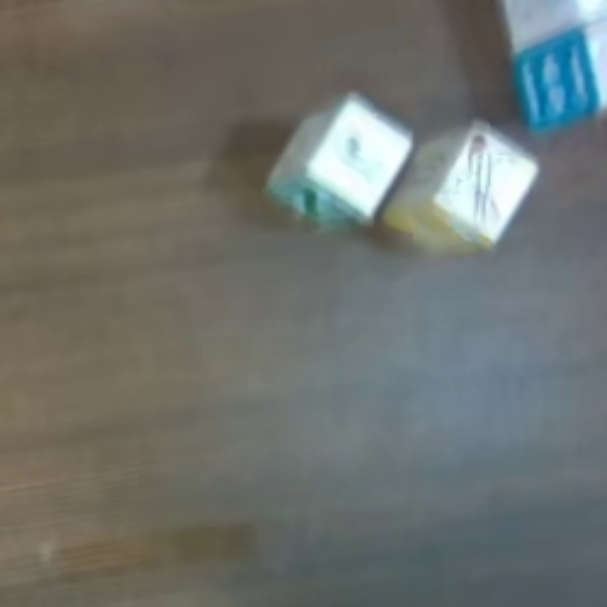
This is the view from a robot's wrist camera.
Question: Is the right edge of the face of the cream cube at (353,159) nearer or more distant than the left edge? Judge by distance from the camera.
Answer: more distant

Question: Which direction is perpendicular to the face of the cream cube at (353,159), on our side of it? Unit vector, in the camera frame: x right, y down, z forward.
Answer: [0.55, -0.03, -0.84]

